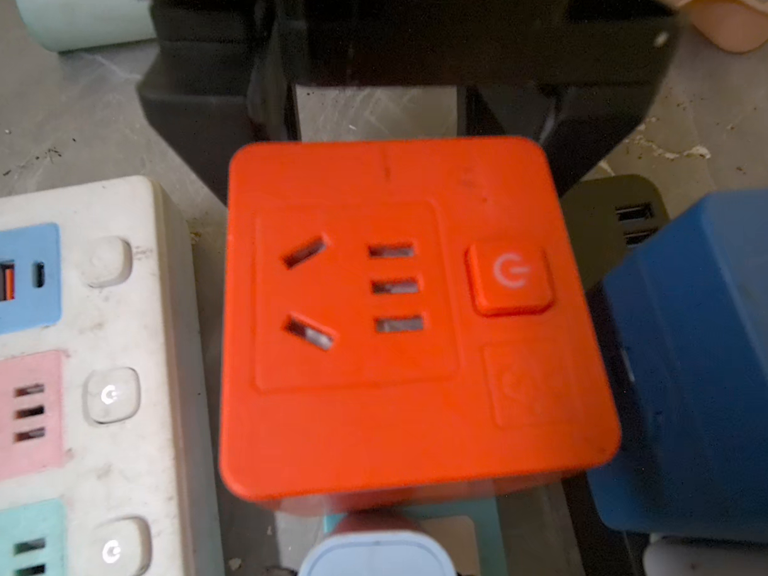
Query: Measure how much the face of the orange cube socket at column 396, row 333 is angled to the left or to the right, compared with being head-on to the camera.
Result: 6° to the right.
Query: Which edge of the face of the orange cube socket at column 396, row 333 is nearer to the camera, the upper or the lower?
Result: The lower edge.
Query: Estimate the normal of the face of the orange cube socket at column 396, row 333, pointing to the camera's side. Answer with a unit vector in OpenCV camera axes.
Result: [0.07, -0.46, -0.88]
